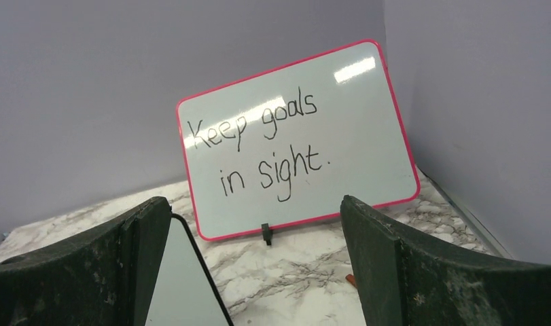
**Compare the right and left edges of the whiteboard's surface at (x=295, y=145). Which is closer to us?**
right

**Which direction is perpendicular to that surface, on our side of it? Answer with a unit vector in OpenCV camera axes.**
[-0.22, -0.07, -0.97]

